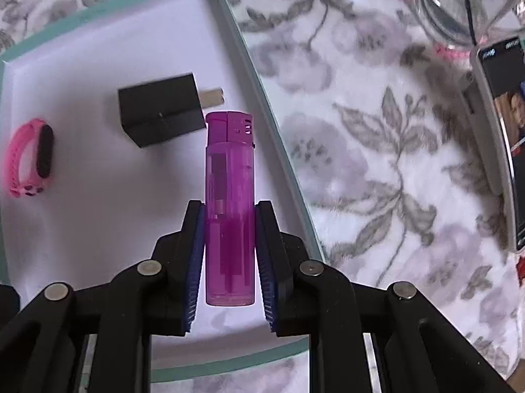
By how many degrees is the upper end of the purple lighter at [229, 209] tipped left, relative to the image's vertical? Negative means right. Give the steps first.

Ends: upper [229, 112]; lower [228, 305]
Result: 0

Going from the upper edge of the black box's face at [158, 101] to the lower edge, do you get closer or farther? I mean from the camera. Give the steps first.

Normal (right, down, forward): (0.11, -0.14, -0.98)
Result: Closer

